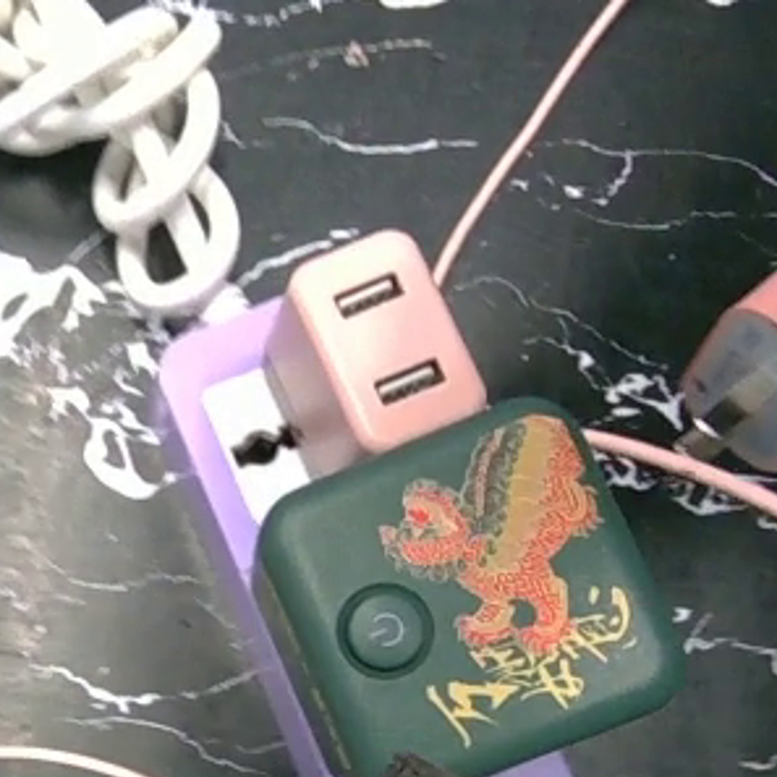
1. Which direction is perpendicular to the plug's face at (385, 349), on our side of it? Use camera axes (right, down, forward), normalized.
[0.21, -0.33, -0.92]
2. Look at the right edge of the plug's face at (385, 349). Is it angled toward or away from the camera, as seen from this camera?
Away.
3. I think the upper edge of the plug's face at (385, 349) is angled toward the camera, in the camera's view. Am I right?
No.
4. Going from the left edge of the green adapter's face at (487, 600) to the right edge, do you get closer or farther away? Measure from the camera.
Farther away.
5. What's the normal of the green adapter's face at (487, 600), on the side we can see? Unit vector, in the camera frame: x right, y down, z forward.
[0.13, -0.32, -0.94]
